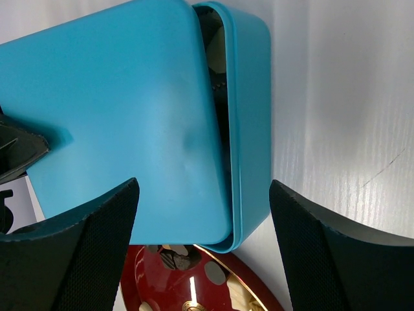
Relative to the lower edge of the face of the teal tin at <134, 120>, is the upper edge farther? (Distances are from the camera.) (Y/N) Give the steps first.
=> Normal (right, down, forward): [-0.29, 0.31, -0.91]
Result: N
